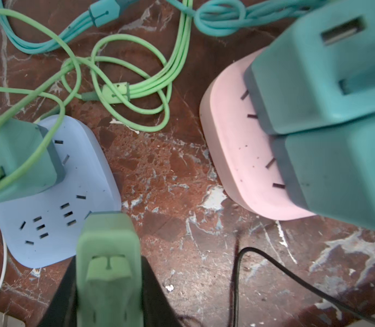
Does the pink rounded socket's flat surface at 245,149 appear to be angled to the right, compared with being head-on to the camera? yes
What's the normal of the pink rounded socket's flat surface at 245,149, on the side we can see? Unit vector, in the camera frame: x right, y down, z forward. [0.15, 0.03, -0.99]
